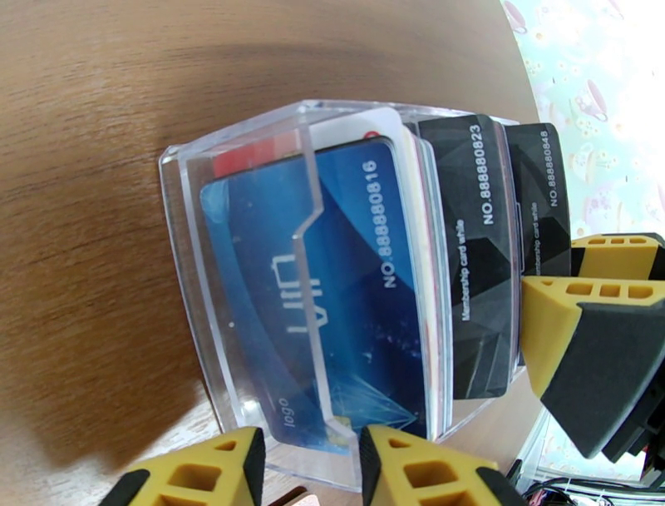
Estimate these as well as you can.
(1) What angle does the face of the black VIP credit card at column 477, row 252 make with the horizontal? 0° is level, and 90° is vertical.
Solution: 40 deg
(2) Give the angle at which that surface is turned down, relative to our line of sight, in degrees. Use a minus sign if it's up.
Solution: 11
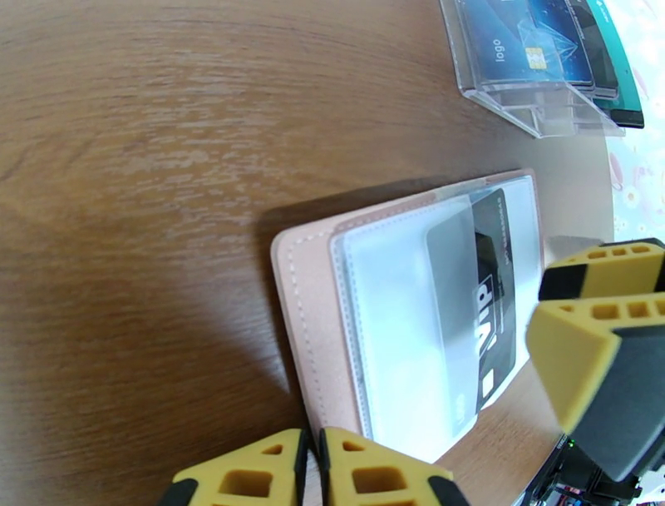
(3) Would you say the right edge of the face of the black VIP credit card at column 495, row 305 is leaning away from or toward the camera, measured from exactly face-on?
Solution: away from the camera
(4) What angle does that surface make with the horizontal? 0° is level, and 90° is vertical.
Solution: 2 deg
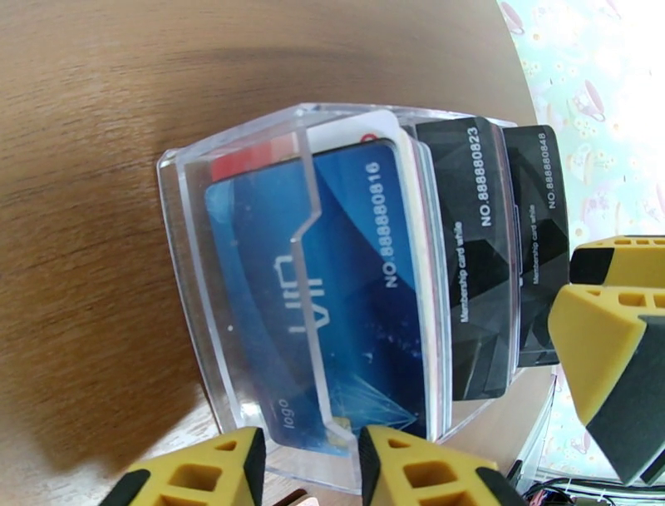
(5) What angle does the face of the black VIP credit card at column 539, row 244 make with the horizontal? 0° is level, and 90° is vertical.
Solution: 57 deg
